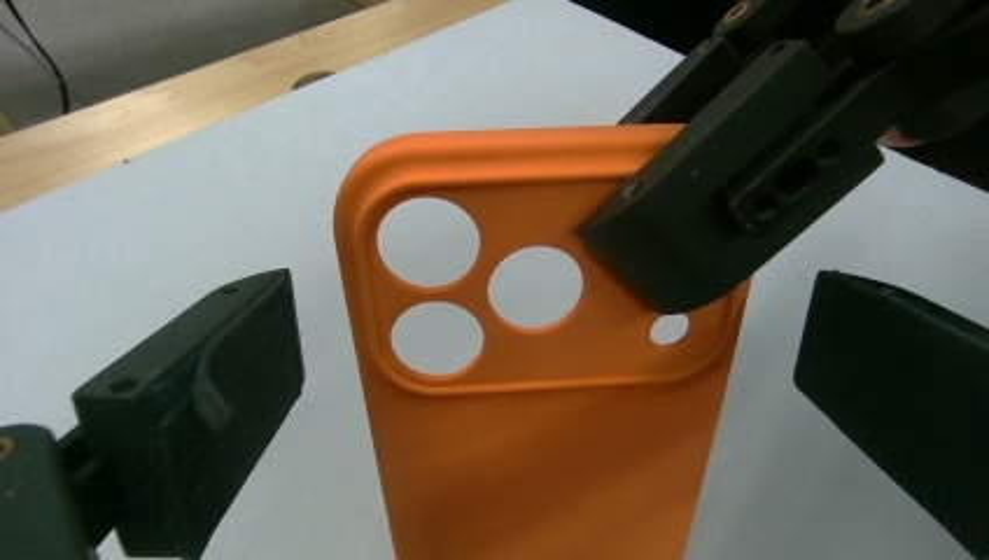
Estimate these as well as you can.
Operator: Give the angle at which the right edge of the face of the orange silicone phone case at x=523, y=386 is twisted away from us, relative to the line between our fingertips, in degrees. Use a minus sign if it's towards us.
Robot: 4
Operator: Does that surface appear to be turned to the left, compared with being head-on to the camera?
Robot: No
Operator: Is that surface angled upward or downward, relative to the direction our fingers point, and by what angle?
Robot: 7 deg downward
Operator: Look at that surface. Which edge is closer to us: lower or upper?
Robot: The upper edge
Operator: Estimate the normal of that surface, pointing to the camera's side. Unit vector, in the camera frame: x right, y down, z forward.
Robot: x=0.08, y=0.41, z=-0.91
